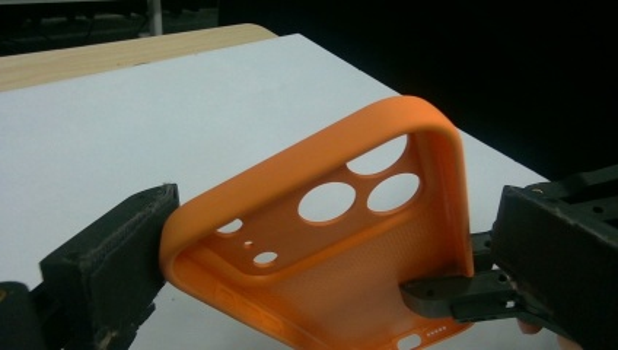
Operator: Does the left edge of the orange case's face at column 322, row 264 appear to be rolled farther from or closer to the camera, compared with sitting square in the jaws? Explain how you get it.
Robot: Normal (right, down, forward): x=0.19, y=0.65, z=-0.74
Line between the fingertips: x=1.00, y=0.00, z=0.00
Result: closer
